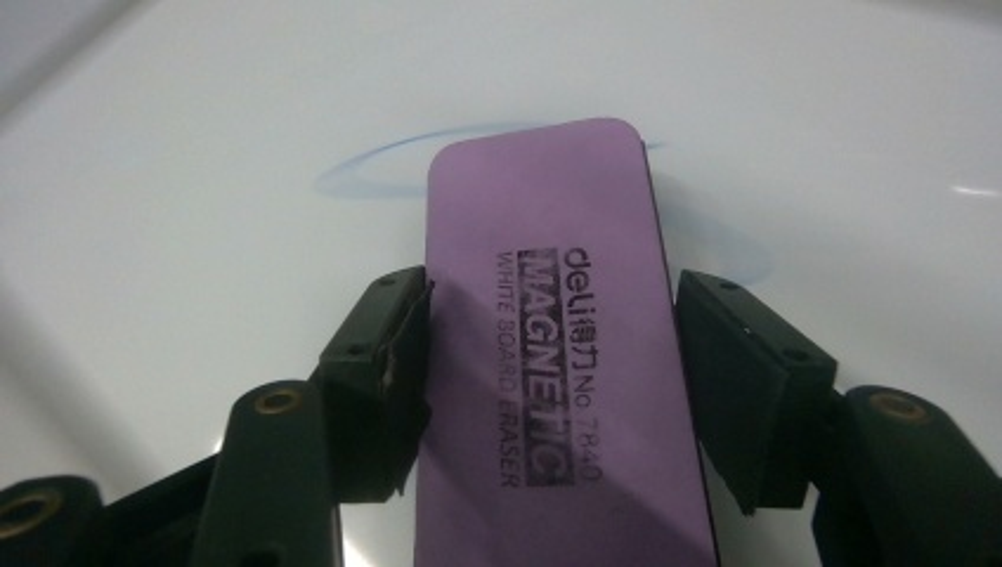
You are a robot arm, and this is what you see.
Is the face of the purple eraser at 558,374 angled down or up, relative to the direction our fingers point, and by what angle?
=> 39 degrees up
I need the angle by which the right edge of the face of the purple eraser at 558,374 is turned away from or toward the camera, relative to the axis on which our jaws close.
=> 12 degrees toward
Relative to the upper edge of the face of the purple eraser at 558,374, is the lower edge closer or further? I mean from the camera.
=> closer
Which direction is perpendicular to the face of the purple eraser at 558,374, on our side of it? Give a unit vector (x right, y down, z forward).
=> [-0.19, -0.35, -0.92]
